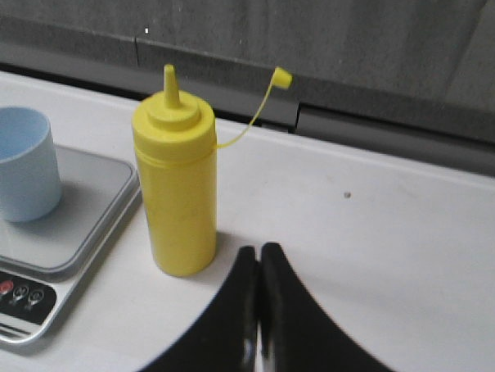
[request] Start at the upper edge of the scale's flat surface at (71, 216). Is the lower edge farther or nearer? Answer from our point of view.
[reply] nearer
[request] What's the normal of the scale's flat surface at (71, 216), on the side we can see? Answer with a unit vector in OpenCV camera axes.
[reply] [0.04, -0.69, -0.73]
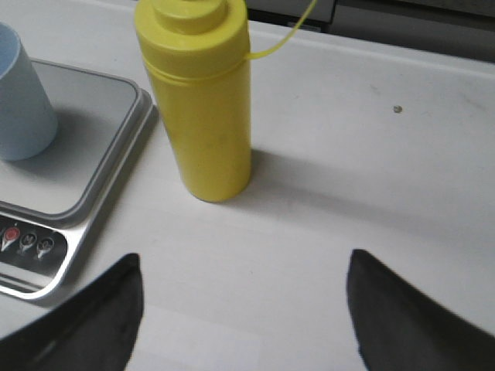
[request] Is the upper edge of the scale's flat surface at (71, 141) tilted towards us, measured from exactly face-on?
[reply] no
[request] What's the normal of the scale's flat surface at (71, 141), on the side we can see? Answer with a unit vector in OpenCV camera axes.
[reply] [-0.03, -0.46, -0.89]
